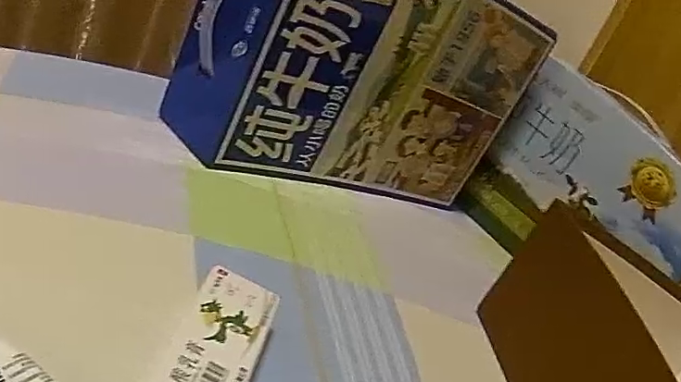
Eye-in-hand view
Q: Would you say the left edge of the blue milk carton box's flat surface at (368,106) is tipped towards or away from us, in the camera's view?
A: Towards us.
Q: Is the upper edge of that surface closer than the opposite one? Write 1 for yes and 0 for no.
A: 1
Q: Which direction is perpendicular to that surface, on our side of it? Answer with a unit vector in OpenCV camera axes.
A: [0.51, 0.58, -0.64]
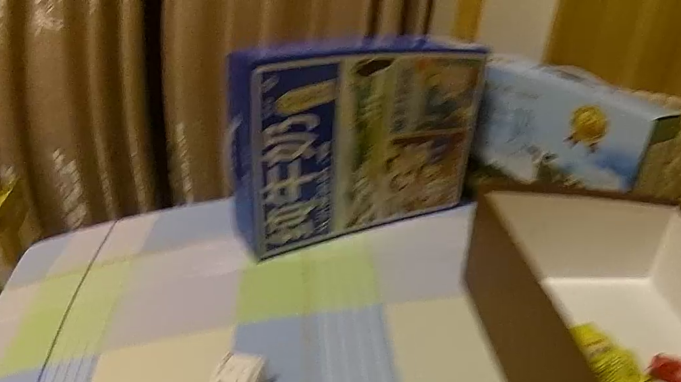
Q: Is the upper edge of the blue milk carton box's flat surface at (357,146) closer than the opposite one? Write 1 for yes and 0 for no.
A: 1
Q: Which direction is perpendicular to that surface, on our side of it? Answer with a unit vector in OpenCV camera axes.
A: [0.44, 0.38, -0.81]
